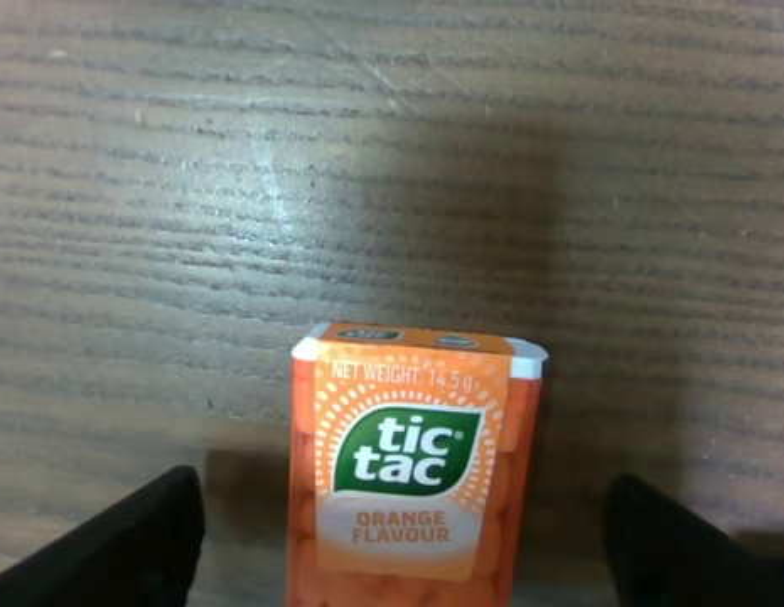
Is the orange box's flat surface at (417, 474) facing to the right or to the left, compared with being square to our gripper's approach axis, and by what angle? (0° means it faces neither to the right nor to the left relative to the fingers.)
Right by 3°
